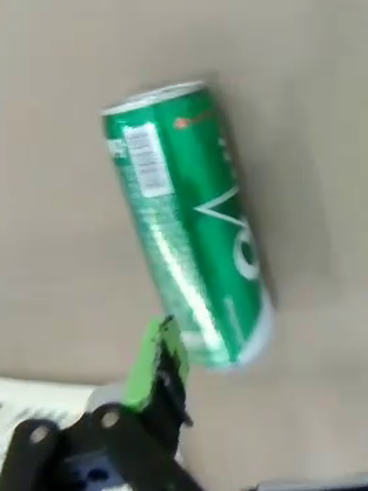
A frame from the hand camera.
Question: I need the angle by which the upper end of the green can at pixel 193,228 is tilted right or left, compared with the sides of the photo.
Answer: 18° left

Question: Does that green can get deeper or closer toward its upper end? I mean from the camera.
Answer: Closer

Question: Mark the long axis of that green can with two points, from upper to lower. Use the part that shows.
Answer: 150,90 and 241,364

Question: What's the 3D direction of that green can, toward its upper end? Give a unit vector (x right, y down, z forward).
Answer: x=-0.31, y=-0.89, z=-0.35

